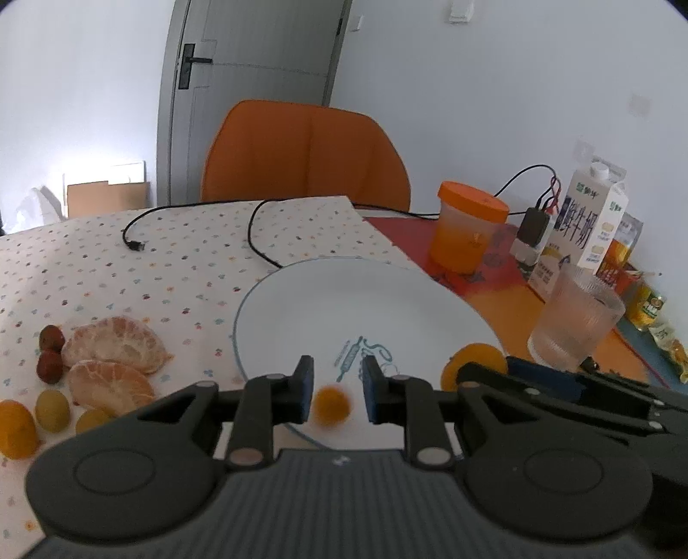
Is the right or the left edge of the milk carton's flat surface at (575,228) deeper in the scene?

Left

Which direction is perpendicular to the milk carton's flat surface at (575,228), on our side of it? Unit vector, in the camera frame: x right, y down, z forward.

x=-0.96, y=-0.04, z=-0.29

